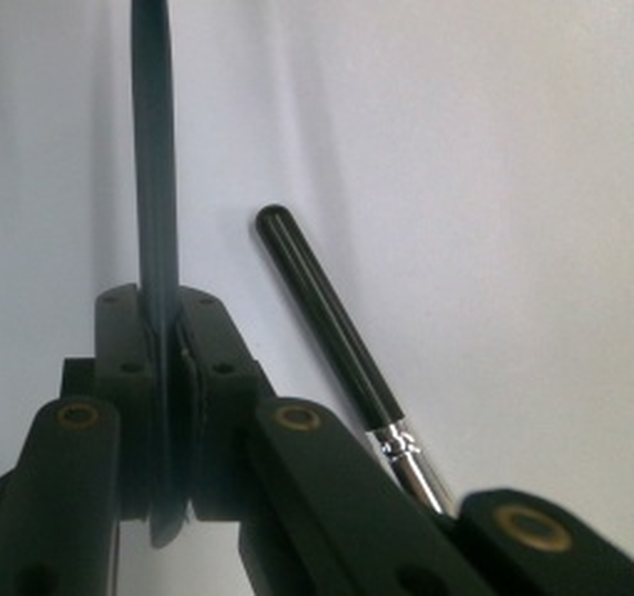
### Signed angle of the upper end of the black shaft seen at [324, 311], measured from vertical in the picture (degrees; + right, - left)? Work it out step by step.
Ends: upper [265, 208]; lower [387, 424]
Result: -29

